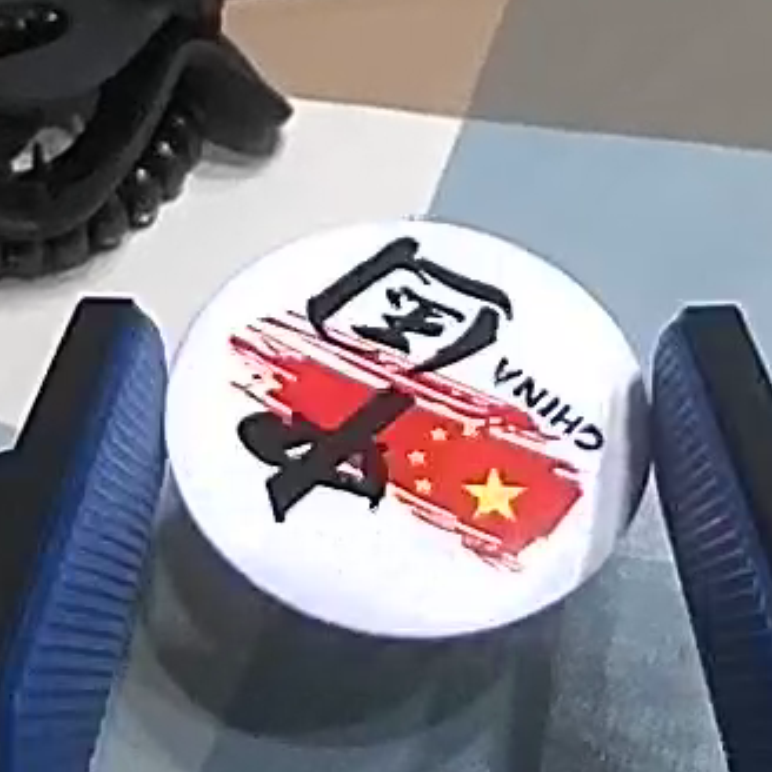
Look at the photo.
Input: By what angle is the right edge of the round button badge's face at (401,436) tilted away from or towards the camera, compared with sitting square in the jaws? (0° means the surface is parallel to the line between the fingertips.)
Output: 3 degrees away
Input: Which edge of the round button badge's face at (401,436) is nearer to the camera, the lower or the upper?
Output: lower
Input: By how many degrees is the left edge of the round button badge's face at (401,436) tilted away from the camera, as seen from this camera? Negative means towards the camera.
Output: -3
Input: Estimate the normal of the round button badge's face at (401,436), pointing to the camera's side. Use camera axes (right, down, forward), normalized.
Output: x=0.03, y=-0.46, z=-0.89
